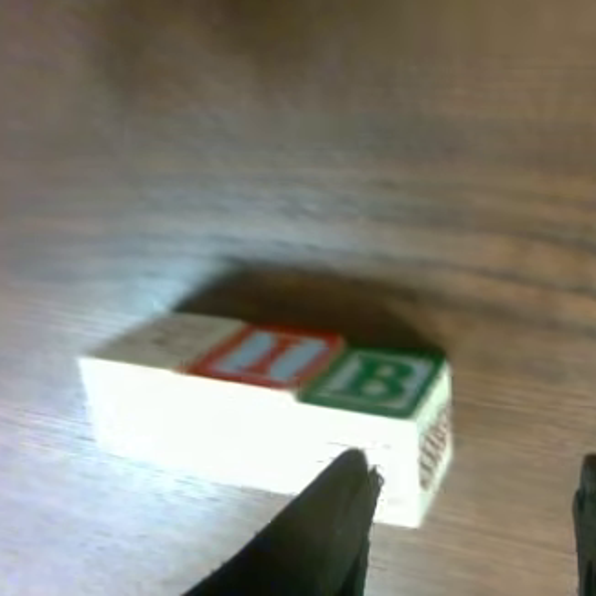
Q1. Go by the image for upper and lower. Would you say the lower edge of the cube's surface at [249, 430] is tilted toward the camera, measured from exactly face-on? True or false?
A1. false

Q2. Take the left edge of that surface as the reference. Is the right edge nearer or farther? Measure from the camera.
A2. nearer

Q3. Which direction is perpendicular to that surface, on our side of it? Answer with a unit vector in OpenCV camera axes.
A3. [-0.49, 0.38, -0.79]

